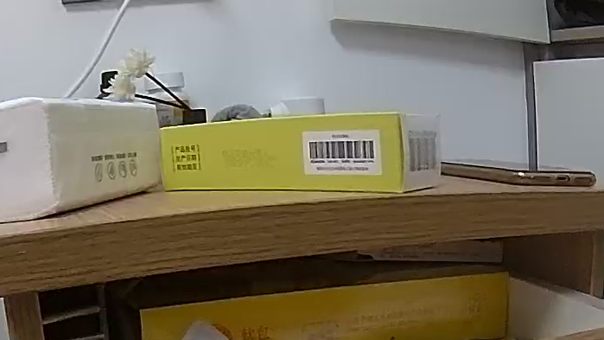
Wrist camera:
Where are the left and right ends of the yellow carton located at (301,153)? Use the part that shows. (161,158) and (440,155)
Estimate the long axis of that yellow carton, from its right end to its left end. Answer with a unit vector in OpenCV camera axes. [-0.83, 0.00, 0.55]
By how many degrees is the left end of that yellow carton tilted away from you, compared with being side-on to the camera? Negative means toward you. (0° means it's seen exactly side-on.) 35
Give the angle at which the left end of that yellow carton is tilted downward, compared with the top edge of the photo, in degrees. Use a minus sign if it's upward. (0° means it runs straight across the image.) 1
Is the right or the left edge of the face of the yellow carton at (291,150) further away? left
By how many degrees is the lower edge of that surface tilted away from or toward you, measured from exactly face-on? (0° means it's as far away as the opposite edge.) away by 1 deg
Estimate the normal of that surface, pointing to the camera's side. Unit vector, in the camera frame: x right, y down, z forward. [-0.55, 0.04, -0.83]
